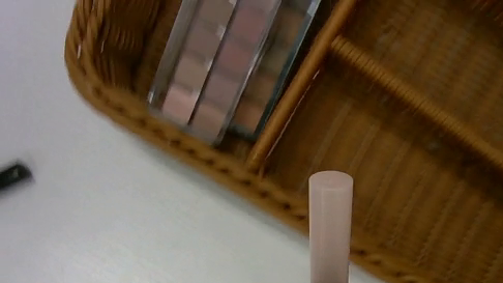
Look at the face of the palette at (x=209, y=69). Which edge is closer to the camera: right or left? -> Right
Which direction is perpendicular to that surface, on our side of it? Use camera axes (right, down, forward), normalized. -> [-0.13, 0.03, -0.99]
